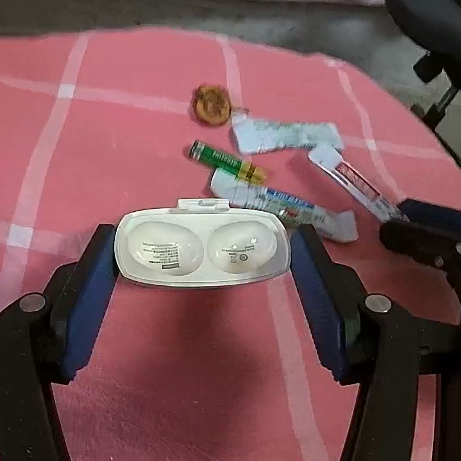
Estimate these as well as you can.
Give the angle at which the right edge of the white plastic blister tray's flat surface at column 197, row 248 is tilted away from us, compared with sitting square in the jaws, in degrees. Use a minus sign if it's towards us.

5

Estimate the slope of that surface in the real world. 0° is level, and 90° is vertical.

34°

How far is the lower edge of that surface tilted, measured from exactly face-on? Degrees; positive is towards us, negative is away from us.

-3

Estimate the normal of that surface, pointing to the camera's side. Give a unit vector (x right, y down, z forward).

(0.18, 0.00, -0.98)

